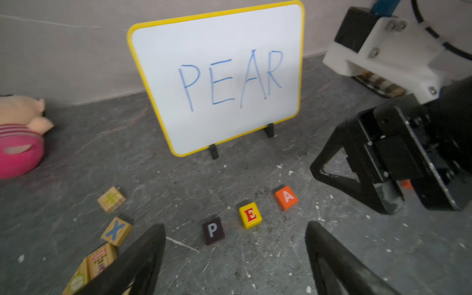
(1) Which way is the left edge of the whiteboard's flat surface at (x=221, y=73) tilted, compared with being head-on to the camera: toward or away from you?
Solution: Toward me
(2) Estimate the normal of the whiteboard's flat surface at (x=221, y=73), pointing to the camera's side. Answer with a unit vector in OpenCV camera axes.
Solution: (0.37, 0.46, -0.81)
